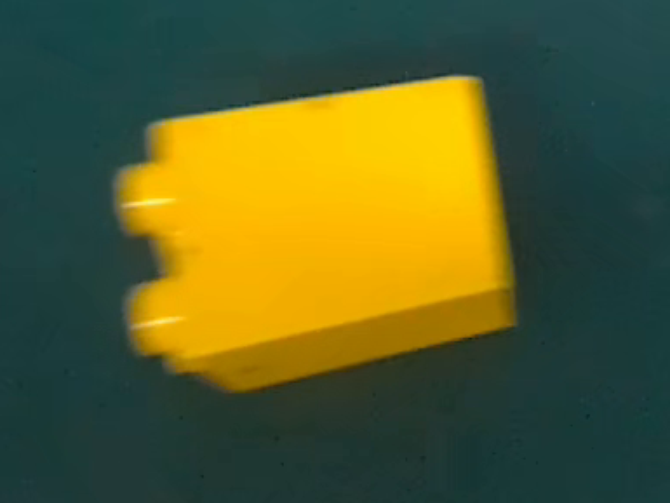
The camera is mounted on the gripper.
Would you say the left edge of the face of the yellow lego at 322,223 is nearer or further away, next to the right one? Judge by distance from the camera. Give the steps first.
Normal (right, down, forward): [-0.13, -0.24, -0.96]
Result: Further away
